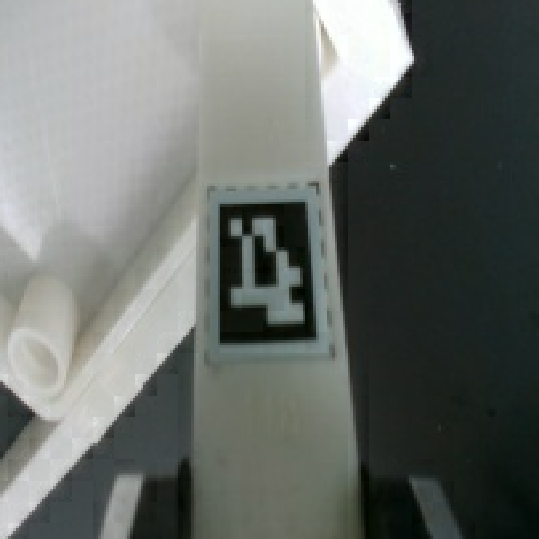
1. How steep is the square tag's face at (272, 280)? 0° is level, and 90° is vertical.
70 degrees
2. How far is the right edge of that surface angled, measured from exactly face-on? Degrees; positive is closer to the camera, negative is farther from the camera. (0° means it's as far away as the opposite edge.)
-2
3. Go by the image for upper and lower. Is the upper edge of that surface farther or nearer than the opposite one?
farther
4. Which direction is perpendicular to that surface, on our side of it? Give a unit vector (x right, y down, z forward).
[0.03, -0.45, -0.89]
